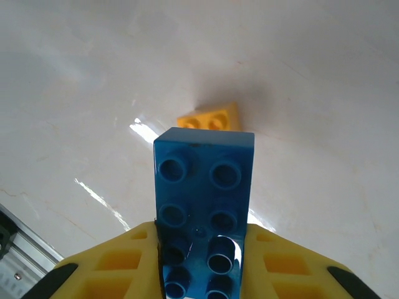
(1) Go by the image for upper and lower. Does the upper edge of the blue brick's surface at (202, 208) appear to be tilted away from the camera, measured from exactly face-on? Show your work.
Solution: Normal (right, down, forward): [-0.17, 0.26, -0.95]
Result: Nope
